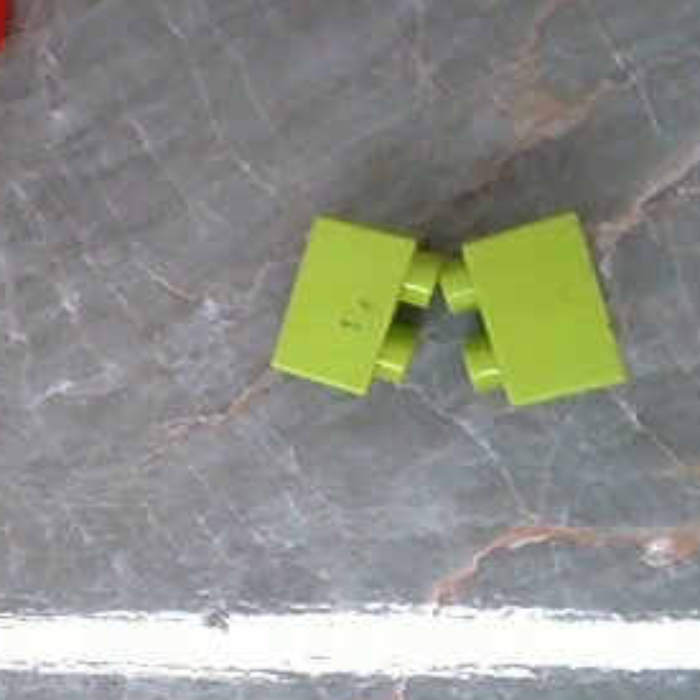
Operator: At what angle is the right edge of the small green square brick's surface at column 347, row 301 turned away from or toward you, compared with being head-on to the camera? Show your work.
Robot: Normal (right, down, forward): [-0.13, 0.12, -0.98]
Result: Toward by 8 deg.
